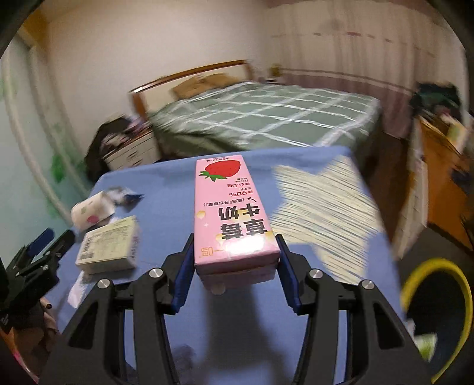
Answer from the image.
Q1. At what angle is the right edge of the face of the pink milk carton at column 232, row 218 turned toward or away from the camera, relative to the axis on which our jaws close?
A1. 3 degrees toward the camera

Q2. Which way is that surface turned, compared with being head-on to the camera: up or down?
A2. up

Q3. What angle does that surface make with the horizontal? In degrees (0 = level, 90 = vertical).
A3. 8 degrees

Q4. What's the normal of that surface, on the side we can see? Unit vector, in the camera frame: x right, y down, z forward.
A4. [-0.04, -0.77, -0.64]

